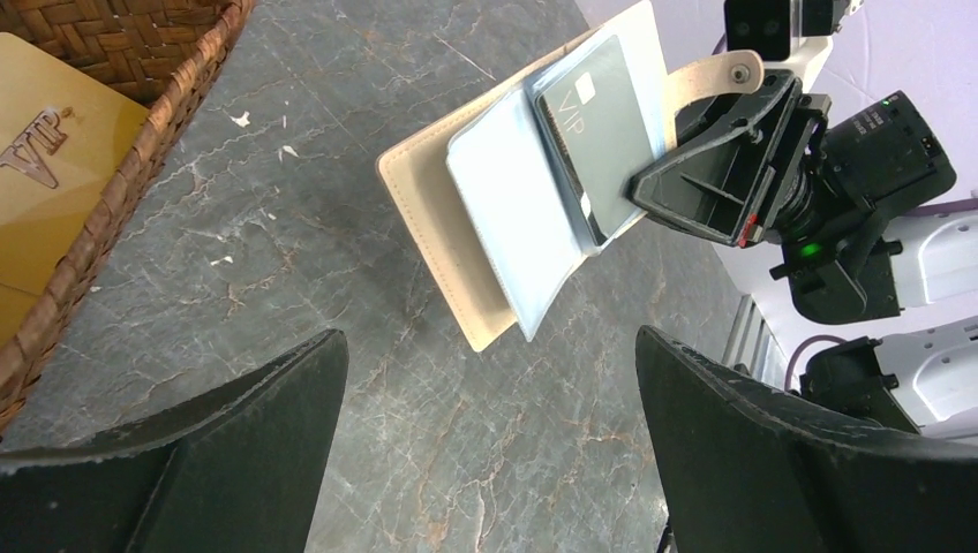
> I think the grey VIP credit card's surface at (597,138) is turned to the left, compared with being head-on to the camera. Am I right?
no
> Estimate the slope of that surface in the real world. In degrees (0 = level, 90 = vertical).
40 deg
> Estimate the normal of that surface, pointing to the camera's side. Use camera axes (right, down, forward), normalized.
[0.58, 0.28, -0.76]
